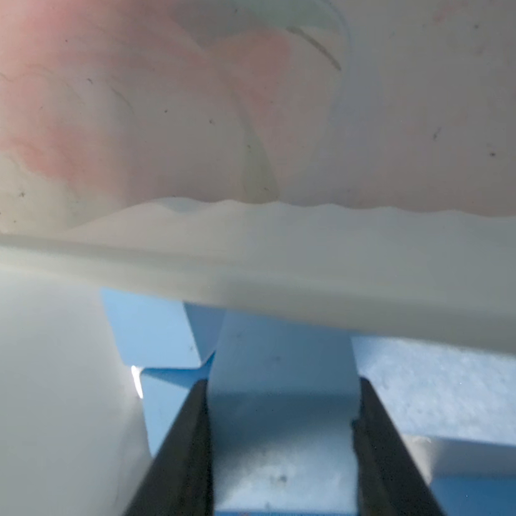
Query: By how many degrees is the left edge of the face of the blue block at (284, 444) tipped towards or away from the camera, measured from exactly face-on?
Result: away by 1°
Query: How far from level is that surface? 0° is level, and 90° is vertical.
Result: 28°
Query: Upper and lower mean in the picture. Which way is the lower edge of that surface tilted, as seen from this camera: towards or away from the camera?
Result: away
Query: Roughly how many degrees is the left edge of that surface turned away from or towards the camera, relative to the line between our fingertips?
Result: away by 2°
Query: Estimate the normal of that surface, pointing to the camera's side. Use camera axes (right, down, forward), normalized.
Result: [-0.08, 0.11, -0.99]
